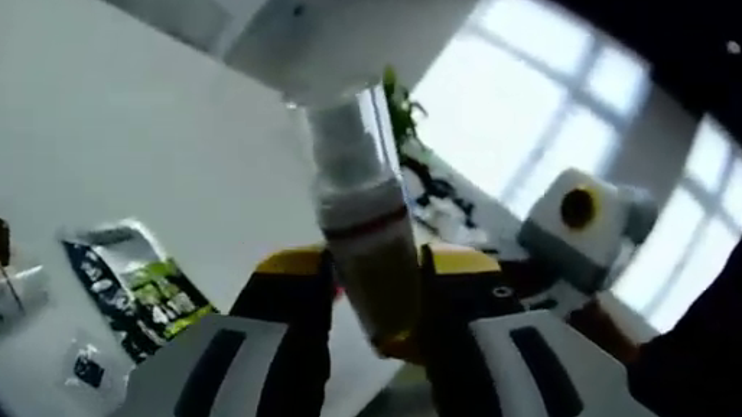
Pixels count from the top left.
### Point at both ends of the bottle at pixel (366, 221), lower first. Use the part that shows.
(398, 349) and (337, 90)

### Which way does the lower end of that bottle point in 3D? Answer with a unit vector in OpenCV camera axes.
[0.19, 0.89, 0.42]

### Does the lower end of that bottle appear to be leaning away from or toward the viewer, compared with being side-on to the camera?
Away.

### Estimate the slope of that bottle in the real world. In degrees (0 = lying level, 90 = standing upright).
42°.

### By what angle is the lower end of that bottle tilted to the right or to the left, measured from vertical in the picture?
Right by 13°.

